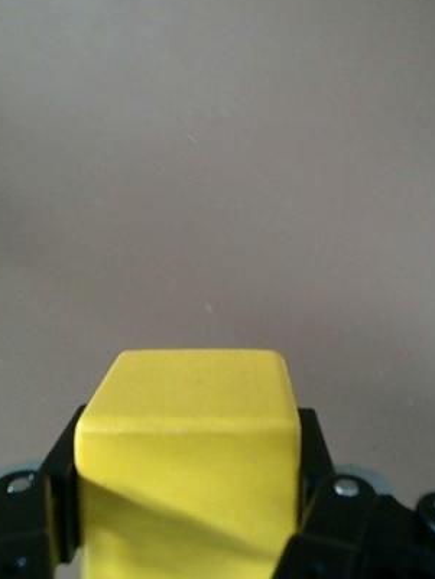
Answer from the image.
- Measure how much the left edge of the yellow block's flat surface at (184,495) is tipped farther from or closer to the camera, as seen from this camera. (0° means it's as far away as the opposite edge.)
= 3 degrees farther from the camera
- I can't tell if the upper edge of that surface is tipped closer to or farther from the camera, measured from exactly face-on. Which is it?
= Closer to the camera
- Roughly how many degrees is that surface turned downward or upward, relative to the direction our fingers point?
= 0 degrees
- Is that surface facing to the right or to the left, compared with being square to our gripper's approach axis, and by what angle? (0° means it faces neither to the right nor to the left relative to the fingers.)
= 2 degrees to the right
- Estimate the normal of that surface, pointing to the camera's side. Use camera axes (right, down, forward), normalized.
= (0.01, 0.22, -0.98)
